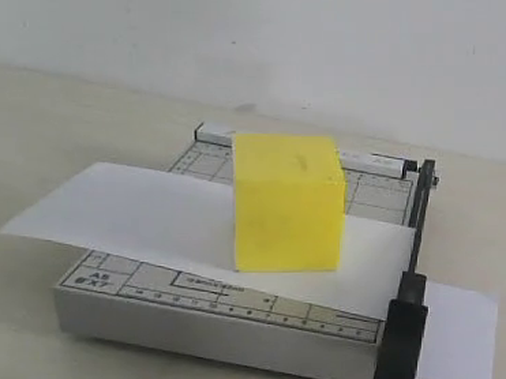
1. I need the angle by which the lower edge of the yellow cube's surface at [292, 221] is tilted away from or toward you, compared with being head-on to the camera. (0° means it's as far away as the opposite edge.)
Away by 29°.
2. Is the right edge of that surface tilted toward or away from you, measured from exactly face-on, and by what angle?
Away by 7°.
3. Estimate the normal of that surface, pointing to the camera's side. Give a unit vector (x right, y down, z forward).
[0.05, 0.45, -0.89]
